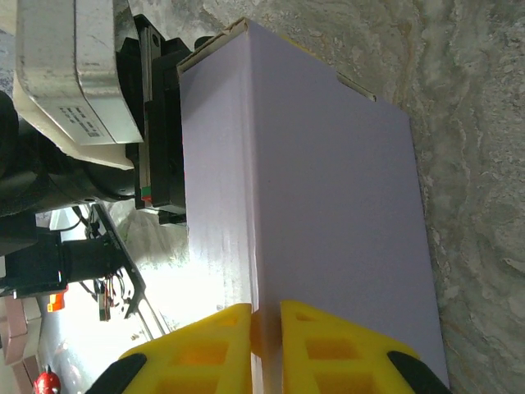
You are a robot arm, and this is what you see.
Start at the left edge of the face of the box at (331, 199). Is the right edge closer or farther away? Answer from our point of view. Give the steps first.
Normal (right, down, forward): x=0.69, y=-0.14, z=-0.71
Result: Farther away.
